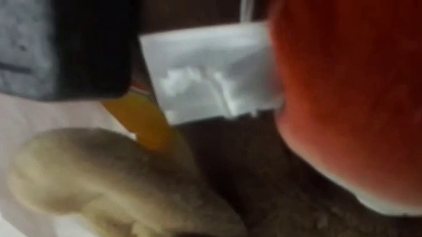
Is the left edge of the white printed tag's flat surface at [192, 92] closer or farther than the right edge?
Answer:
Farther
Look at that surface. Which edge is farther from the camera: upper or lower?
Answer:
Lower
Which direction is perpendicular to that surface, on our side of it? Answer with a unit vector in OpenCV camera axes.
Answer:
[-0.16, 0.38, -0.91]
